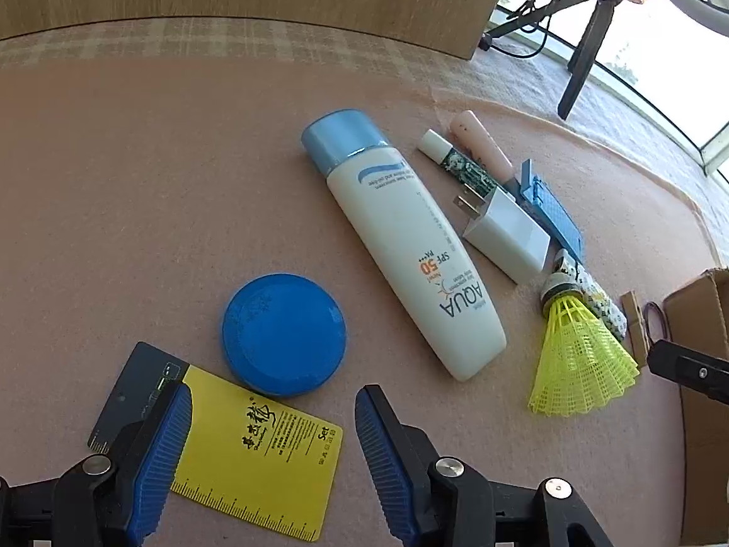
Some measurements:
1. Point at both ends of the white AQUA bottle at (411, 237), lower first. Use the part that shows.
(485, 368) and (324, 114)
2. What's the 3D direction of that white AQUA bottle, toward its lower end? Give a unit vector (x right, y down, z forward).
[0.51, 0.85, -0.14]
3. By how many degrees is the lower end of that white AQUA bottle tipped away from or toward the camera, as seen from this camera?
toward by 10 deg
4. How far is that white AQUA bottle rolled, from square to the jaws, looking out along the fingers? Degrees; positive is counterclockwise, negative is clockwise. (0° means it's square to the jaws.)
32
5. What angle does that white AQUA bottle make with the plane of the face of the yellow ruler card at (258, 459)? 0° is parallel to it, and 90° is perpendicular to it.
2 deg
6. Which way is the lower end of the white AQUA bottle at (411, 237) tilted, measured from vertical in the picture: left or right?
right
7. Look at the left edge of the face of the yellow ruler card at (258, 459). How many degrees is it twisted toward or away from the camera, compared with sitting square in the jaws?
toward by 8 deg
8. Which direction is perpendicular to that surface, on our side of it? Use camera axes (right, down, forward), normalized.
[0.36, -0.40, -0.84]
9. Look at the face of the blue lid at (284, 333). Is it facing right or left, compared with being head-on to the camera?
right
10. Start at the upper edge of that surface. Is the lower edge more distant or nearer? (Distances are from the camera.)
nearer
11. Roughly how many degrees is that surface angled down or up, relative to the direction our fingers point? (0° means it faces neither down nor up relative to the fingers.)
up by 36 deg
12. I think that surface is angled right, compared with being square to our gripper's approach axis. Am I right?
yep
